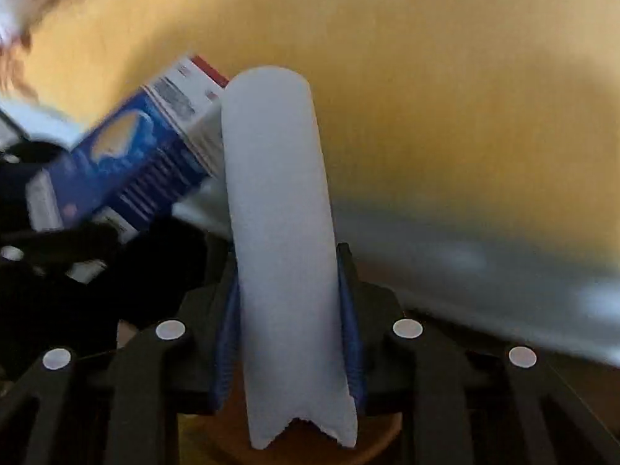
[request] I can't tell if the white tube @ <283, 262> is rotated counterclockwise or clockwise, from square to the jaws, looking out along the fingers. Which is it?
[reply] counterclockwise
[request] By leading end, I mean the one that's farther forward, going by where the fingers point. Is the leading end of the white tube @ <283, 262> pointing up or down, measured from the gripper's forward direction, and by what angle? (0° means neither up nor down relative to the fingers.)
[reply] up by 55 degrees
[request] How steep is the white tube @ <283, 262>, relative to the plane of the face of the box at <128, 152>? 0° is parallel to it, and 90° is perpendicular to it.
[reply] 15 degrees
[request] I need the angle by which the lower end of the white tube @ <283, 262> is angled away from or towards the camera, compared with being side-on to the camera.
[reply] towards by 8 degrees
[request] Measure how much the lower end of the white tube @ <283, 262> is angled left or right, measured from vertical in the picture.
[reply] right by 6 degrees
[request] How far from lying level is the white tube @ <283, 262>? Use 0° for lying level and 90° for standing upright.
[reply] 9 degrees
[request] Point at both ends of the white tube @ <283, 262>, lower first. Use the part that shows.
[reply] <306, 454> and <263, 67>
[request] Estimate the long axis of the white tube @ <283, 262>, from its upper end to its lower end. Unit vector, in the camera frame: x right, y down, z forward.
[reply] x=0.13, y=0.98, z=-0.17
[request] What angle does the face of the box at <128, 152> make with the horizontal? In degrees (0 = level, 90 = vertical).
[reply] 6 degrees
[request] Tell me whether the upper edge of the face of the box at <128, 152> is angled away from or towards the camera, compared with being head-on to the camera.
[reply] away
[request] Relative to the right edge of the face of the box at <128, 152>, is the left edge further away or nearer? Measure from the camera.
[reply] further away
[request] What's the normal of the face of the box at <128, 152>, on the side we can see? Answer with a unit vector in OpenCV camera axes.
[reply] x=-0.21, y=-0.39, z=-0.90
